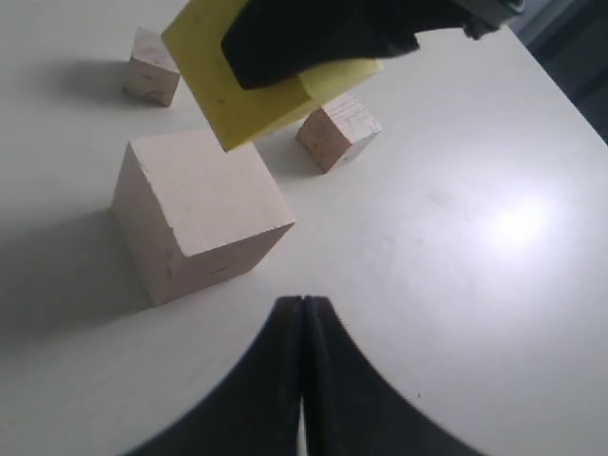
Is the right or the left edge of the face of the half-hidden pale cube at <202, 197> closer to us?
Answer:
The left edge
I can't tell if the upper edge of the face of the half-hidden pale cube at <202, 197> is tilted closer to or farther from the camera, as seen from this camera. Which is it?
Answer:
Farther from the camera
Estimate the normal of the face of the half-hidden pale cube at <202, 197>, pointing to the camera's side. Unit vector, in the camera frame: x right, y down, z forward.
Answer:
(0.45, -0.48, -0.75)
